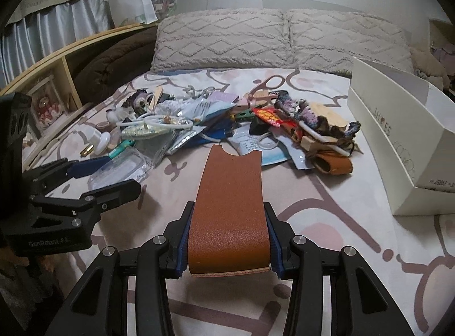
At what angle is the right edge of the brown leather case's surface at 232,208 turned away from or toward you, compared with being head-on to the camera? 1° toward
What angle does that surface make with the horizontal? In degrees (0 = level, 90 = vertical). 5°
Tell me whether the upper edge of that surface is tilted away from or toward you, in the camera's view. away
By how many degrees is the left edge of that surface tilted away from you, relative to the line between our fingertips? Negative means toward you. 1
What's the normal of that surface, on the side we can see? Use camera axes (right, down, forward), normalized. [-0.03, -0.76, -0.65]
